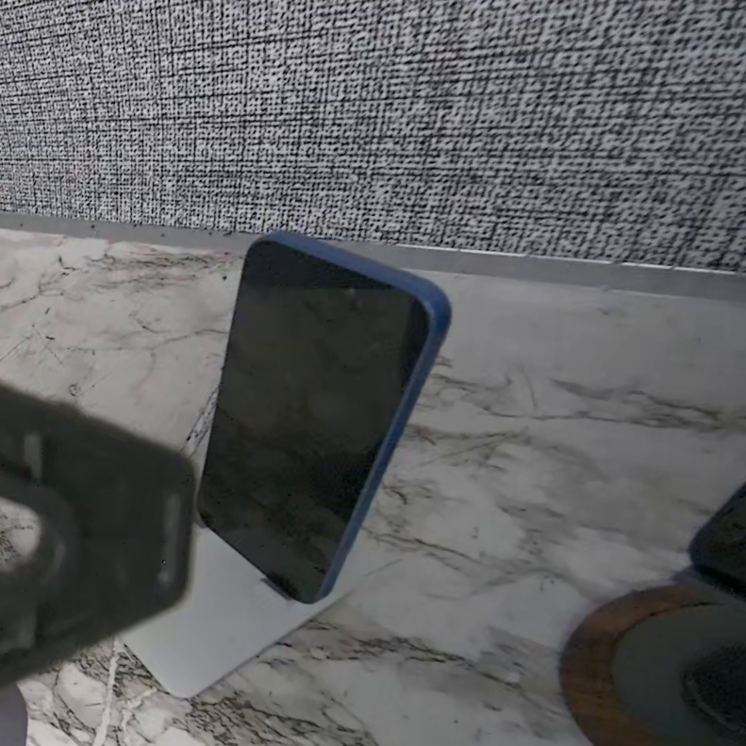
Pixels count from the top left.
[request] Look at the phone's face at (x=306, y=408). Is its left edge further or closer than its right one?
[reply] further
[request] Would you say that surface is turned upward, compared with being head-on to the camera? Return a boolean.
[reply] false
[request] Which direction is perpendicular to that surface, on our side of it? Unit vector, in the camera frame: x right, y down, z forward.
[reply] x=-0.62, y=0.33, z=-0.71
